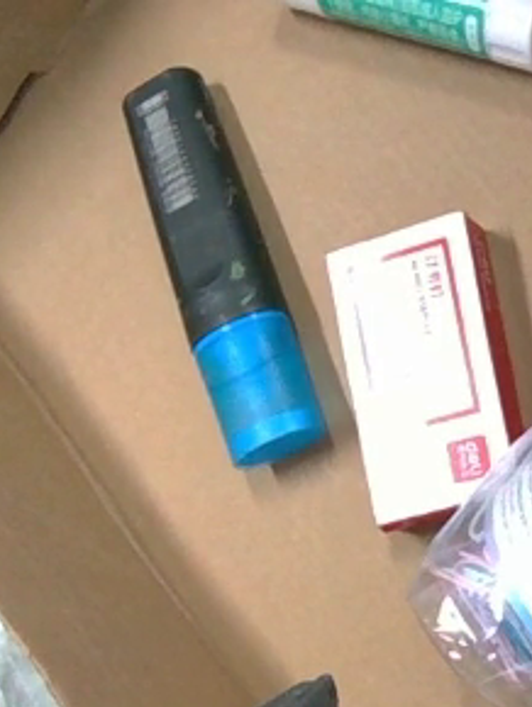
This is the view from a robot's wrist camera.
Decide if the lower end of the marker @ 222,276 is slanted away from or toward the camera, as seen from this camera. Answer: toward
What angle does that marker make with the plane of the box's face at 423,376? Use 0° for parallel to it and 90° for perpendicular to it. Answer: 3°
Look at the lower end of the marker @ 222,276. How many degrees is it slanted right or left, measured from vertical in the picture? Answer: right by 18°
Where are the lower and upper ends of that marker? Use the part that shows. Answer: 282,459 and 154,72
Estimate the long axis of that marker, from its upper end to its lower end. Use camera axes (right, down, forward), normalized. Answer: [0.26, 0.87, -0.42]
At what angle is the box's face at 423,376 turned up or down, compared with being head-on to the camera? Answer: up by 10°
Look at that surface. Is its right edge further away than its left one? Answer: no
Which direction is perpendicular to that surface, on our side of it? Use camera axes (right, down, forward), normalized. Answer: [-0.55, -0.17, -0.82]
